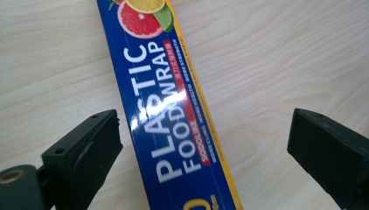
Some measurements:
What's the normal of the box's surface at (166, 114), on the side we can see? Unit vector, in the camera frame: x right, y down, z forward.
[0.22, -0.28, -0.93]

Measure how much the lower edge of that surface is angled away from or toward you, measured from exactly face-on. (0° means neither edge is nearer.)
13 degrees toward

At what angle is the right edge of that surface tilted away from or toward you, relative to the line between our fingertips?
13 degrees away

